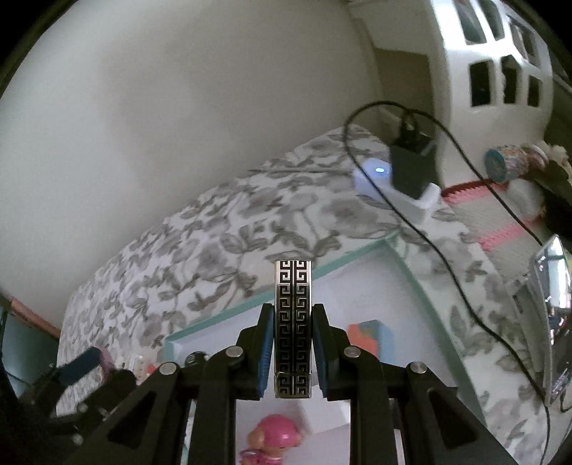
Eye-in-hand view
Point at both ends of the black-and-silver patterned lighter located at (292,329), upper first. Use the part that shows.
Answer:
(293,260) and (291,398)
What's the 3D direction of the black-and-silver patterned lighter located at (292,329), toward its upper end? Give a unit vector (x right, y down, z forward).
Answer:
[0.02, -0.92, 0.39]
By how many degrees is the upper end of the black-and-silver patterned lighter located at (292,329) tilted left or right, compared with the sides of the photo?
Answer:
1 deg right.
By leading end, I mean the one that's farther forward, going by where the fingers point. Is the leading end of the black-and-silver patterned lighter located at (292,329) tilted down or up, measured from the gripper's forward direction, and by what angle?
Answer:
57 deg up.
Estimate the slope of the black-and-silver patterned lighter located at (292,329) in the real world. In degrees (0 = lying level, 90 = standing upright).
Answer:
16 deg.
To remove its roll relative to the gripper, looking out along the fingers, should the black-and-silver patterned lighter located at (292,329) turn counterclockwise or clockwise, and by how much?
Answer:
Turn it 1 deg counterclockwise.
